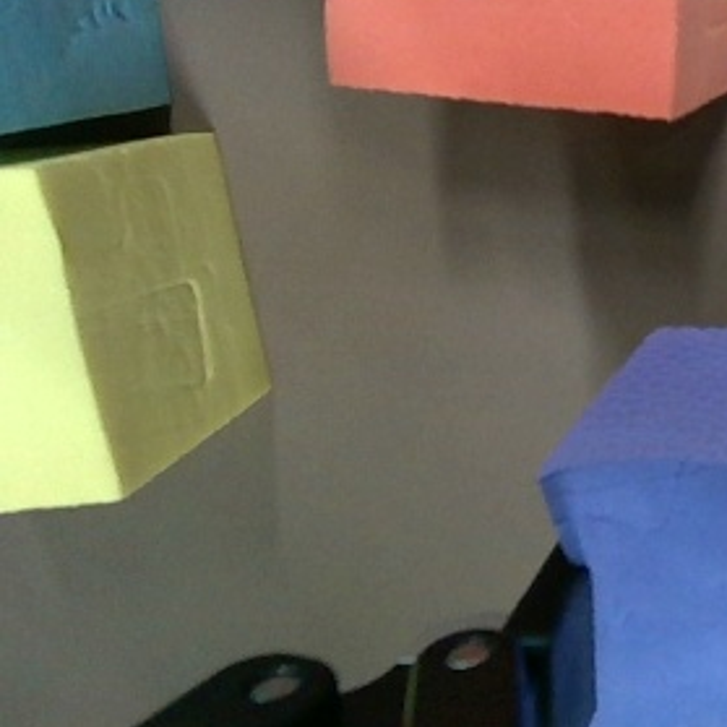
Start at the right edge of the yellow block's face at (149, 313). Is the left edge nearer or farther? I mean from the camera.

Nearer

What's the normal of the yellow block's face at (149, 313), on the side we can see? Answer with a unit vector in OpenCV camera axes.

[0.92, -0.09, -0.39]

